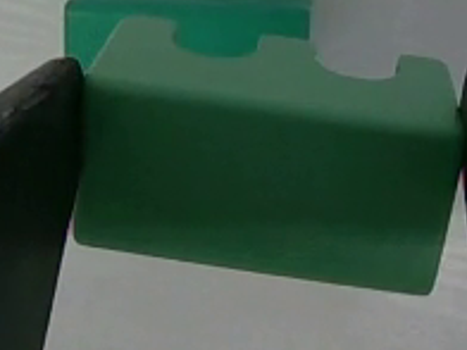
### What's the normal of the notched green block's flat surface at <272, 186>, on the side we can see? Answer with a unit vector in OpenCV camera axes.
(-0.09, 0.46, -0.88)

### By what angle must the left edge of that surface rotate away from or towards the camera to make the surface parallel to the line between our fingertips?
turn it towards the camera by 1 degree

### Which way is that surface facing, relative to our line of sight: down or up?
down

